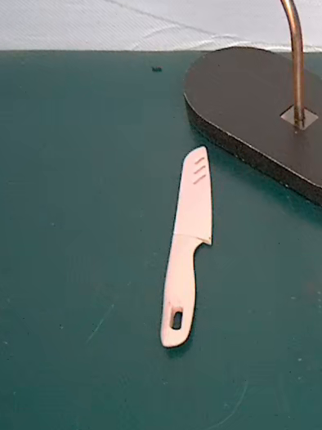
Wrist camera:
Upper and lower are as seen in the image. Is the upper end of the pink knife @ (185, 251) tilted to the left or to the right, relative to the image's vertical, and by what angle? to the right by 9 degrees
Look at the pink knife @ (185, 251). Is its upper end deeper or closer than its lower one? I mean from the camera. deeper
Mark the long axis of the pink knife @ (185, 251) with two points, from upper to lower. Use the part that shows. (202, 146) and (170, 348)
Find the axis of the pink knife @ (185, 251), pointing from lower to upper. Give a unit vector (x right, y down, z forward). (0.18, -0.67, 0.72)
